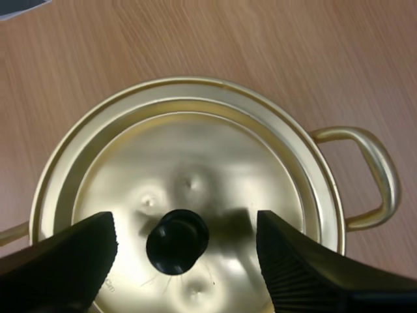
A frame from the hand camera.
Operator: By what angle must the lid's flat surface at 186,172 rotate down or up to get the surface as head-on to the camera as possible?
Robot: Turn it down by 1°
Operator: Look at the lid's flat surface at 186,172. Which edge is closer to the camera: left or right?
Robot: Right
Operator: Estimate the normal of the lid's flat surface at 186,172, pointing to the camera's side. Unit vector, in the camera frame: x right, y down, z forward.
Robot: (-0.12, -0.08, -0.99)
